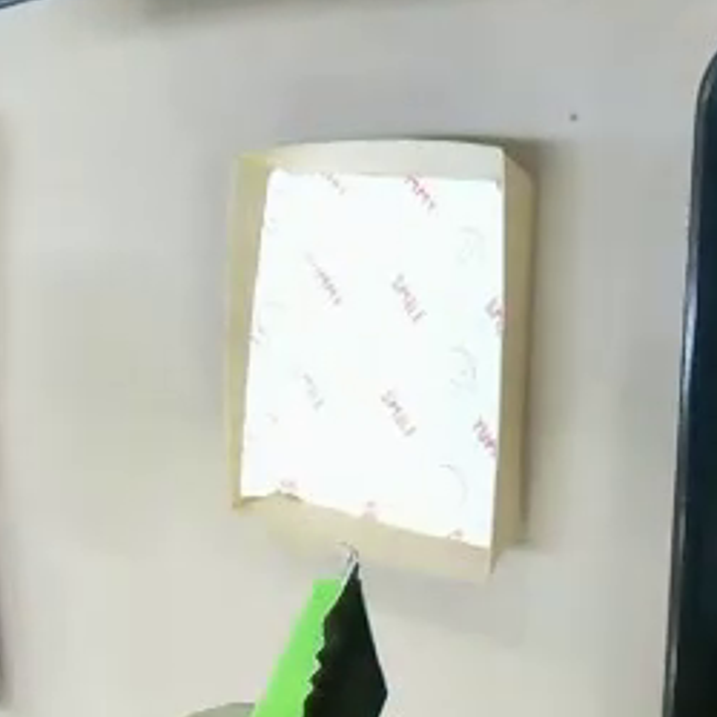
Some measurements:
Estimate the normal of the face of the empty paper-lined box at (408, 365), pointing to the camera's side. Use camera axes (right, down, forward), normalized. (-0.65, 0.09, -0.75)
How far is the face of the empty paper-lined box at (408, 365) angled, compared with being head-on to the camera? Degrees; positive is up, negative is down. -7
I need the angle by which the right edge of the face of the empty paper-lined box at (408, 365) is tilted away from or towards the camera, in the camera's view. Towards by 38 degrees
